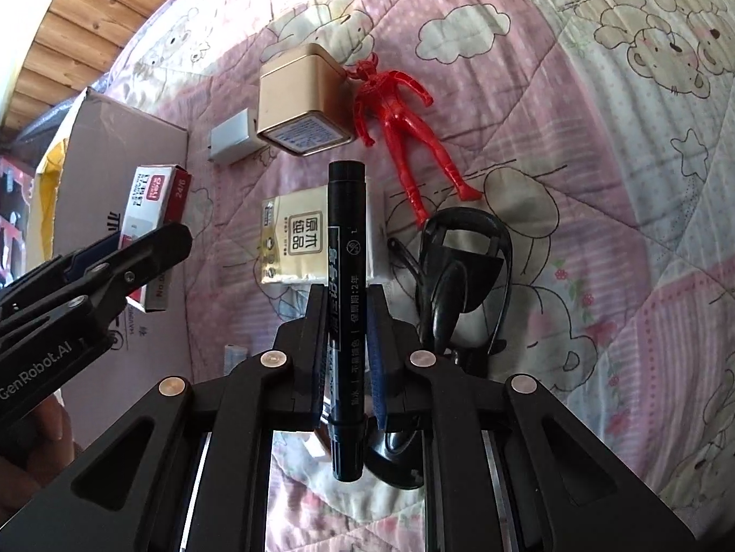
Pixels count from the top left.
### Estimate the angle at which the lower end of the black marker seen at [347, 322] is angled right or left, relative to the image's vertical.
0°

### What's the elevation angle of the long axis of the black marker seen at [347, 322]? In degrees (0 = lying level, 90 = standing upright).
5°

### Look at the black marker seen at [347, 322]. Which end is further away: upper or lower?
the lower end

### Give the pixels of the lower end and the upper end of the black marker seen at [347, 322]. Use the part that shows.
[347, 481] and [345, 160]

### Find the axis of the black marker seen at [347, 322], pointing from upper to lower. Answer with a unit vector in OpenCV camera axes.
[0.01, 1.00, 0.07]

